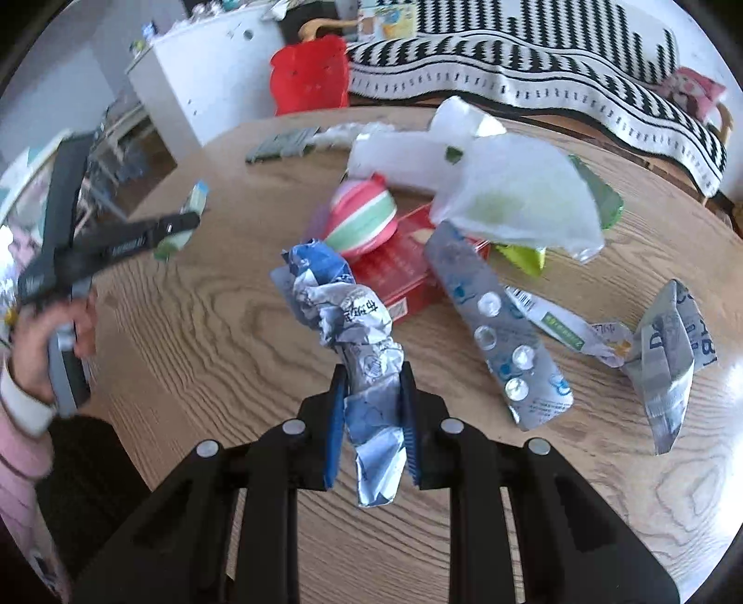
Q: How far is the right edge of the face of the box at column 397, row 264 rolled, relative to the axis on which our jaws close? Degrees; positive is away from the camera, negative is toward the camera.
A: -11
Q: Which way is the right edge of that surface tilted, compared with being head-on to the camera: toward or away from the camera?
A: Toward.
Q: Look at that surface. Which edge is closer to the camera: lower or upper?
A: Lower.
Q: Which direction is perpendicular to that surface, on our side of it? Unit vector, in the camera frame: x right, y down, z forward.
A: (-0.19, -0.55, -0.81)
